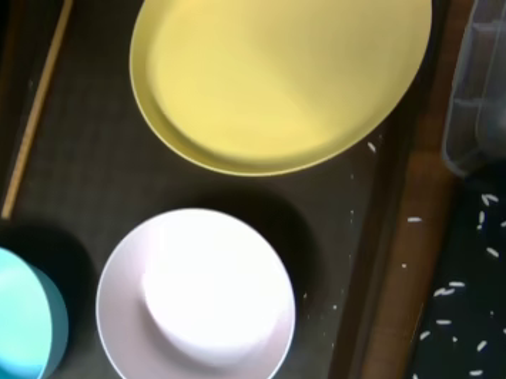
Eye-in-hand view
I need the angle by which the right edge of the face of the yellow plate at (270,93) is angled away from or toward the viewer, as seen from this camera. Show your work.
Normal (right, down, forward): x=-0.12, y=-0.22, z=-0.97
Result: Toward the viewer by 6 degrees
